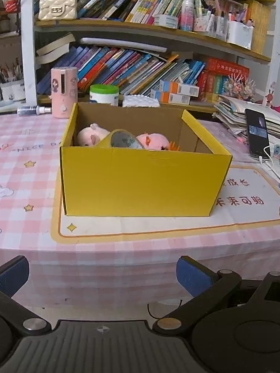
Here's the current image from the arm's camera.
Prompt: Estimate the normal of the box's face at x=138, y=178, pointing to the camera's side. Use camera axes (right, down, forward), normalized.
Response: (0.15, 0.60, -0.79)

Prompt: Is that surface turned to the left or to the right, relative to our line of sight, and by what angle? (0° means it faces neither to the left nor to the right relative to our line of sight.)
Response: 11° right

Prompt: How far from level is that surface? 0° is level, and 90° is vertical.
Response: 90°

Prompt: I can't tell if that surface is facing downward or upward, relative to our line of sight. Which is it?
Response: down

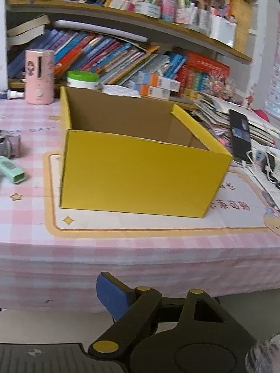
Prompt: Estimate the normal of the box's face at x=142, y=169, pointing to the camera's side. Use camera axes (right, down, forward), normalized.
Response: (0.25, 0.61, -0.75)

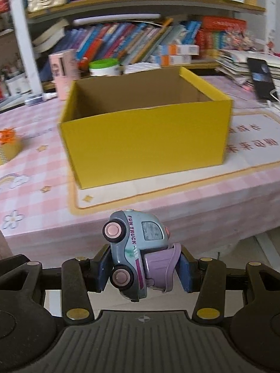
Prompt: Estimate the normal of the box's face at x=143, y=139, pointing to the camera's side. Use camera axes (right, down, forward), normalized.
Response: (0.18, 0.68, -0.71)

